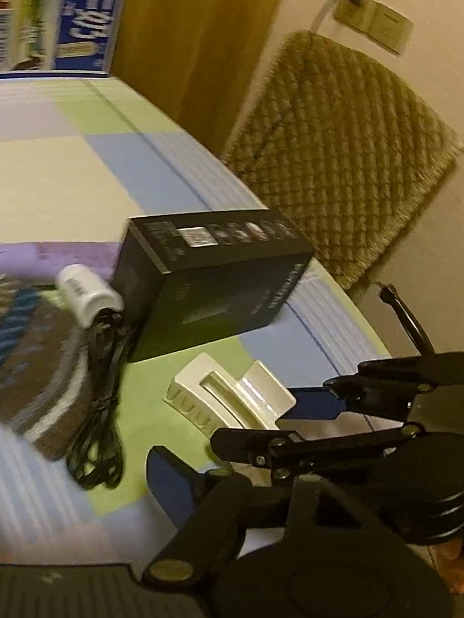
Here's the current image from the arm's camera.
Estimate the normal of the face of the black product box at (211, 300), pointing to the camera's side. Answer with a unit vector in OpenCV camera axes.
[0.54, 0.73, -0.42]
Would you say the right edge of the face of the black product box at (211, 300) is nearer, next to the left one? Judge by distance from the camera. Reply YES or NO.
NO
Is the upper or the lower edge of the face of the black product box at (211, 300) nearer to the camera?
The upper edge
